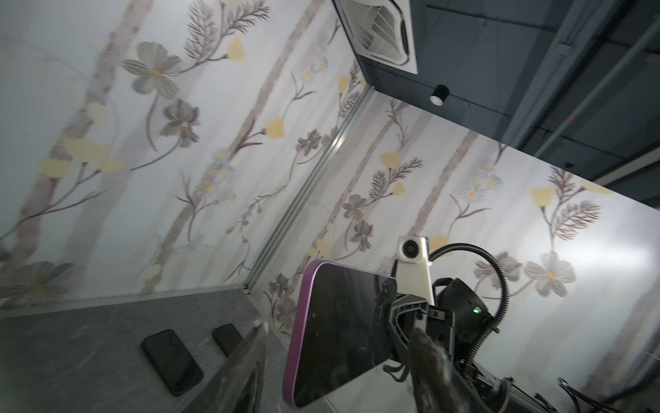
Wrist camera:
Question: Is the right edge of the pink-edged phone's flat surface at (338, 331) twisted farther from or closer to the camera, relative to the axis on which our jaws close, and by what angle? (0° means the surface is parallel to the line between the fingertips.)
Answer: 54 degrees farther

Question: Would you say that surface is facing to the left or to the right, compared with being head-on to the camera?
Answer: Right

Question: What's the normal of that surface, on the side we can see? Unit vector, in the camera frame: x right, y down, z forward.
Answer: (0.80, 0.01, -0.60)

